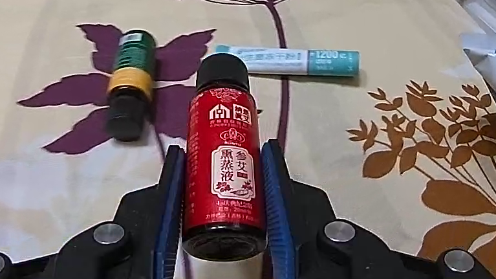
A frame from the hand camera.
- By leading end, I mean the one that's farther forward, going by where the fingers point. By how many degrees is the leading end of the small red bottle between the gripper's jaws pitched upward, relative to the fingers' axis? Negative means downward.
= 27
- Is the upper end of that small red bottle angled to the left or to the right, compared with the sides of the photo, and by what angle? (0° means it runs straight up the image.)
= 2 degrees to the left.
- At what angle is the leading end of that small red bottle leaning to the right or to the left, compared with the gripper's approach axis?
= 2 degrees to the left.
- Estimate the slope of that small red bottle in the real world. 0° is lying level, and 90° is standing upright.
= 3 degrees.
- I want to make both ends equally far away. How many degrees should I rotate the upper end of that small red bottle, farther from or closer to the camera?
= Turn it 36 degrees closer to the camera.
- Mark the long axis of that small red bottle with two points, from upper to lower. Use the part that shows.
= (219, 53) and (227, 260)
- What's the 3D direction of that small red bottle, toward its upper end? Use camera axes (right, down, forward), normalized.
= (-0.07, -0.81, 0.58)
